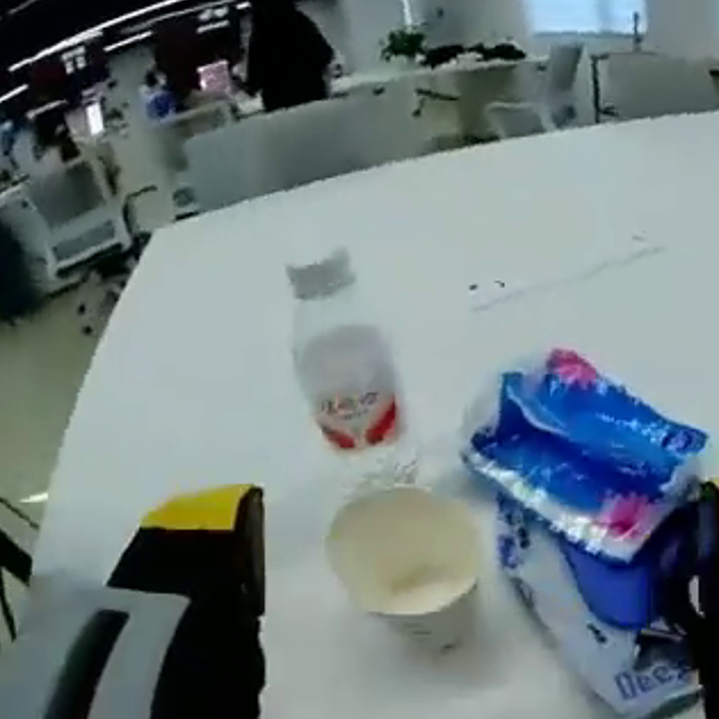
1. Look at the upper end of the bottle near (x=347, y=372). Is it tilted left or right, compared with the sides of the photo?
Left.
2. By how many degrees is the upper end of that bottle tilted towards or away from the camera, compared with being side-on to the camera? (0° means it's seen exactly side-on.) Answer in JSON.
{"direction": "towards", "degrees": 29}
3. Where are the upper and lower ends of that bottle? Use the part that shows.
(x=314, y=256) and (x=387, y=485)
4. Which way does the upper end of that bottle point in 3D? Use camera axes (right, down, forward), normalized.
x=-0.25, y=-0.86, z=-0.44
